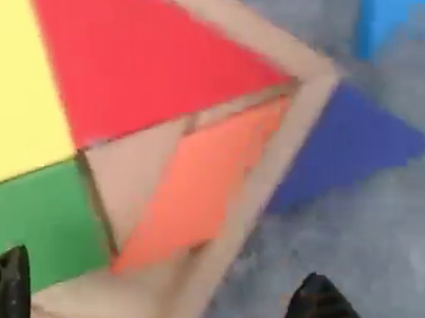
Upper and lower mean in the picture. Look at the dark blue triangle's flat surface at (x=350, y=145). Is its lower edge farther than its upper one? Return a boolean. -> true
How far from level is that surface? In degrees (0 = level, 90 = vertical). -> 2°
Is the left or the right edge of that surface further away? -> right
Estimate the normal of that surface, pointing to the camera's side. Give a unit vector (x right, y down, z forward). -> [0.45, 0.17, -0.88]
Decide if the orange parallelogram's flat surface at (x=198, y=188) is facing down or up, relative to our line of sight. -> down
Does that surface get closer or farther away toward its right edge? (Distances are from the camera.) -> farther away
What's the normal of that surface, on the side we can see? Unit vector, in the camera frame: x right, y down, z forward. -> [0.43, 0.18, -0.89]
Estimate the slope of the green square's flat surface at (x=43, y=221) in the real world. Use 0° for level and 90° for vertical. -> 1°
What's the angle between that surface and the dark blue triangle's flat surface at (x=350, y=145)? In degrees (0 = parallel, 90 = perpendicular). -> 2°
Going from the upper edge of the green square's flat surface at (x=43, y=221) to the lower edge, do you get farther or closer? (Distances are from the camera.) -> farther
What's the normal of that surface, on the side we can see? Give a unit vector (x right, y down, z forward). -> [0.42, 0.17, -0.89]
